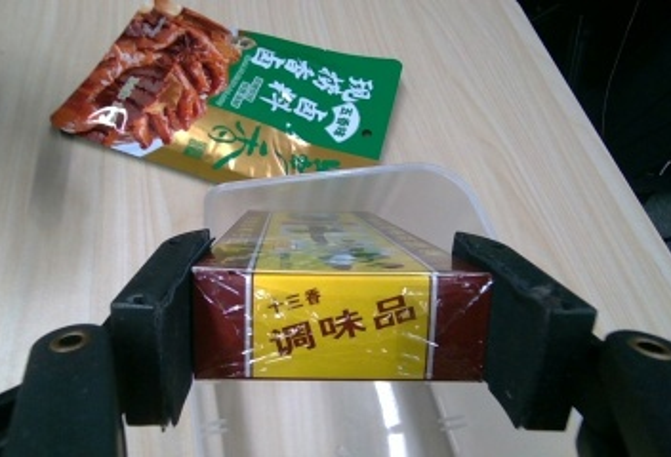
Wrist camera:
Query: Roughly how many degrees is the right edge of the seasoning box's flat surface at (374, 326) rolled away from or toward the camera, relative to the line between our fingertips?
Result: 3 degrees away.
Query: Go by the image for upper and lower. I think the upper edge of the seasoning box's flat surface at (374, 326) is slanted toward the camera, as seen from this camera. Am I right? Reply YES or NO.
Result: YES
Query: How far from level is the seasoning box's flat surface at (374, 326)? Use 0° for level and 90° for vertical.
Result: 38 degrees.
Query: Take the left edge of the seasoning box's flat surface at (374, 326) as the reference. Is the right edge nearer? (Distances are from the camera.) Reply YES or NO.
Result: NO
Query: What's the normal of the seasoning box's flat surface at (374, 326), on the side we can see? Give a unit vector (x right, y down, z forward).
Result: x=0.16, y=0.16, z=-0.97
